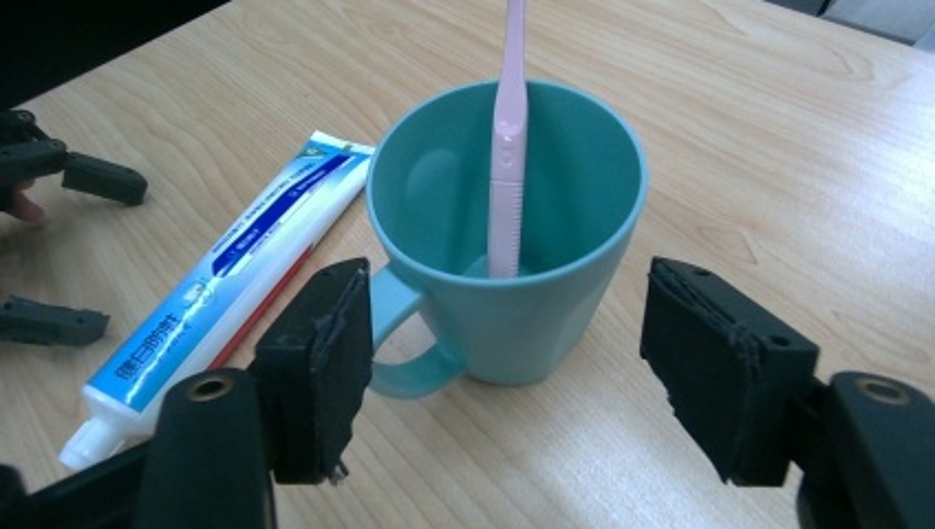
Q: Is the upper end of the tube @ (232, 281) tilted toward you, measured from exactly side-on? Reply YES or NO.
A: NO
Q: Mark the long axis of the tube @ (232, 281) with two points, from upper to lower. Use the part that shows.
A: (360, 138) and (67, 466)
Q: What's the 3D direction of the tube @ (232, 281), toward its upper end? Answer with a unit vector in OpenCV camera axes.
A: (0.40, -0.73, 0.55)
